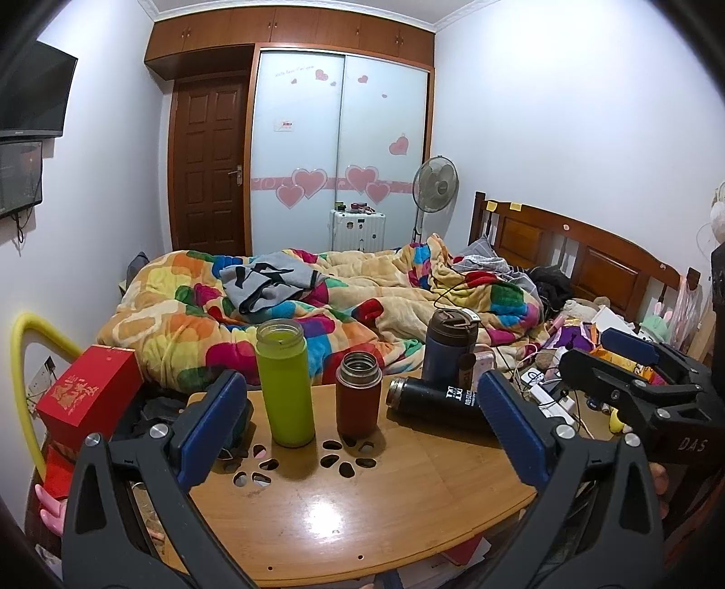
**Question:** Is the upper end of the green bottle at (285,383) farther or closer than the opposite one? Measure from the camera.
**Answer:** Closer.

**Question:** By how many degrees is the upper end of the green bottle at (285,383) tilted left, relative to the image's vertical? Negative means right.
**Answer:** 8

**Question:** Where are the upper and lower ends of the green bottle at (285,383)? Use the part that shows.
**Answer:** (277,319) and (295,447)

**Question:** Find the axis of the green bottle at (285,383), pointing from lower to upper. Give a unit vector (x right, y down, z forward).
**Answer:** x=0.04, y=-0.94, z=-0.34

